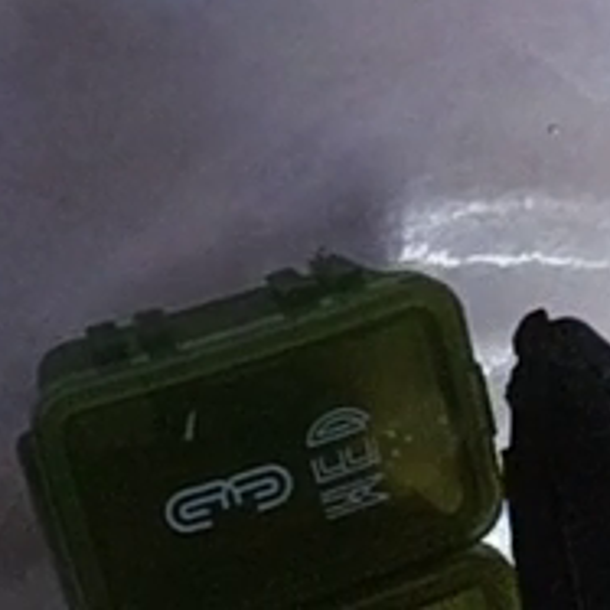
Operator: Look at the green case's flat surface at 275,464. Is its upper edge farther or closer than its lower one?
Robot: Closer
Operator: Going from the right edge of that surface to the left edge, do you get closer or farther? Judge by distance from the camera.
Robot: Closer
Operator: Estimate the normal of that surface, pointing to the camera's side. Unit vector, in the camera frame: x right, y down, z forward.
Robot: (0.20, 0.20, -0.96)
